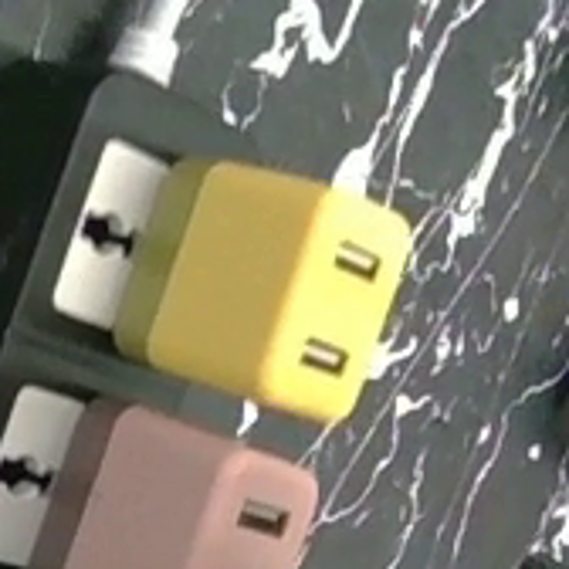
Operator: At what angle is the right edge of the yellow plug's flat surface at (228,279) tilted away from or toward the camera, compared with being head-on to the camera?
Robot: toward by 34 degrees
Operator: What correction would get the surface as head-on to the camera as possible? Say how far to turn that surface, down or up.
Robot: turn it down by 14 degrees
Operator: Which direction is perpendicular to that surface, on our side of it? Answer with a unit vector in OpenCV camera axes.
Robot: [-0.51, -0.20, -0.83]
